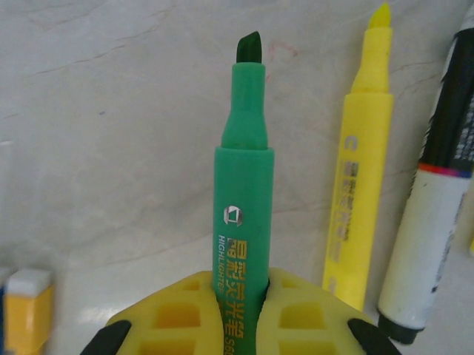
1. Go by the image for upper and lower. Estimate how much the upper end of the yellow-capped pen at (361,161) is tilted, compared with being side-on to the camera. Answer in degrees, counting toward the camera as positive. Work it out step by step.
Ends: upper (382,4); lower (340,304)
Axis, lower to upper (right, down, forward): [0.06, -0.98, -0.19]
Result: 7
